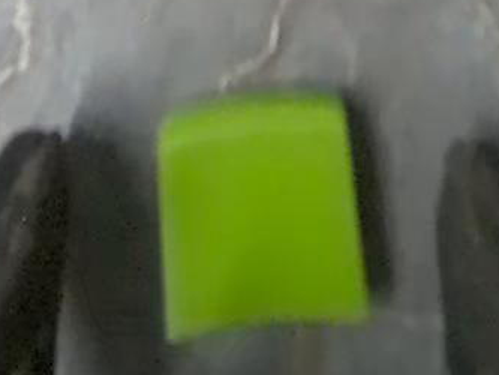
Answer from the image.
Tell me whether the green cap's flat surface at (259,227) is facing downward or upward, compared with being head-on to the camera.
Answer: down
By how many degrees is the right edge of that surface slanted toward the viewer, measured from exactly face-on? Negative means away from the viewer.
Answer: 4
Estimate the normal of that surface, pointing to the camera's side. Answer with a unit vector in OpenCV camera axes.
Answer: (-0.08, 0.31, -0.95)
